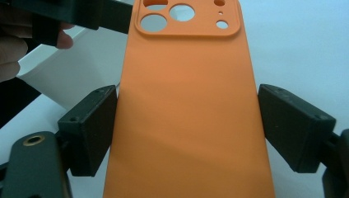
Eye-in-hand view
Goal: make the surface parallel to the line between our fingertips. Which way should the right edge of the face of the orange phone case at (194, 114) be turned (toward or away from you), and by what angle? Turn it away from me by 1°
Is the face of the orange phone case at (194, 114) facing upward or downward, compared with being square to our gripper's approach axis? Upward
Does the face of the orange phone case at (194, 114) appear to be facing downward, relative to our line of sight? No
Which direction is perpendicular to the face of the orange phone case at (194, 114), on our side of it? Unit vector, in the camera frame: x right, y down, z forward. (-0.01, -0.36, -0.93)
